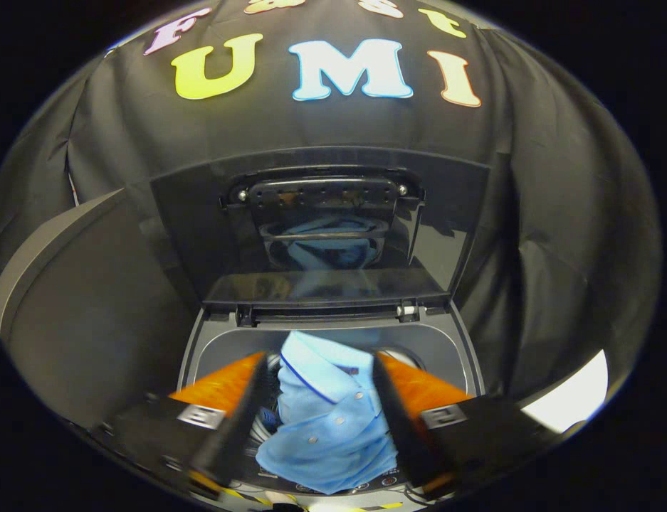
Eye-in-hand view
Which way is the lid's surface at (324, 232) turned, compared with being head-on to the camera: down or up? Down
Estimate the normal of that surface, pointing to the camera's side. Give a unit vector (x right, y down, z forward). [0.01, 0.58, -0.82]
